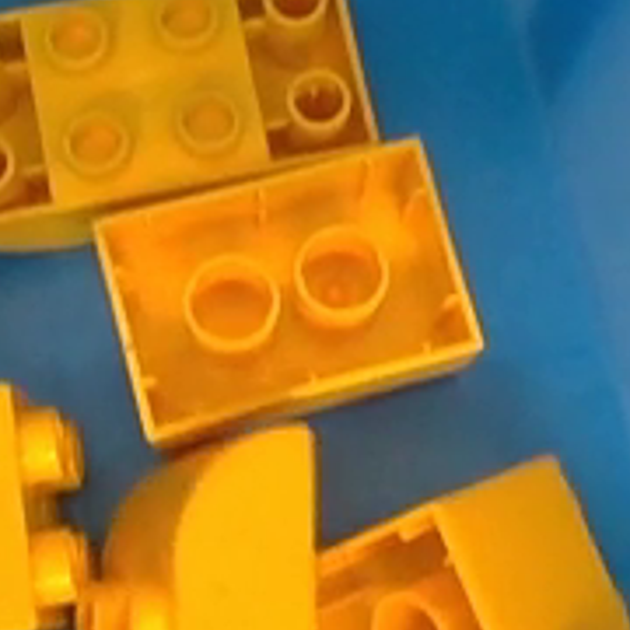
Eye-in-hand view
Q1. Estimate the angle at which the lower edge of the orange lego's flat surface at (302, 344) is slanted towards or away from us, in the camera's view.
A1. Towards by 5°.

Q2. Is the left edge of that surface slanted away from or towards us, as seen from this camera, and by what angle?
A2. Towards by 2°.

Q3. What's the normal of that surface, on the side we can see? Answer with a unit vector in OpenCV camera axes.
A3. x=0.05, y=-0.11, z=-0.99

